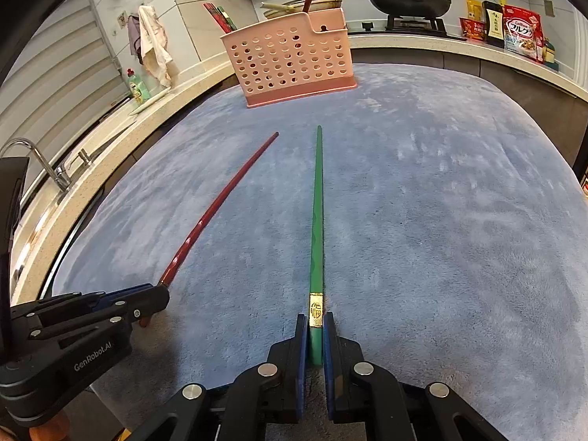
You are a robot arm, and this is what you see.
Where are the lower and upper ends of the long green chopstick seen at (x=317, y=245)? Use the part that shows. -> (x=315, y=366) and (x=319, y=125)
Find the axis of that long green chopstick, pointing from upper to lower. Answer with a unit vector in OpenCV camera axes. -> x=-0.07, y=0.73, z=-0.68
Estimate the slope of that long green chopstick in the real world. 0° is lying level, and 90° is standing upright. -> 1°
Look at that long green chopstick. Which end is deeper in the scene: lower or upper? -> upper
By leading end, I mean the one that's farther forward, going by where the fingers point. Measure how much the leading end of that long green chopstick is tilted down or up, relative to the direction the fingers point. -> up by 42°
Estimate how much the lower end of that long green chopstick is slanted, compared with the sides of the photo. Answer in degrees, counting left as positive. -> 1
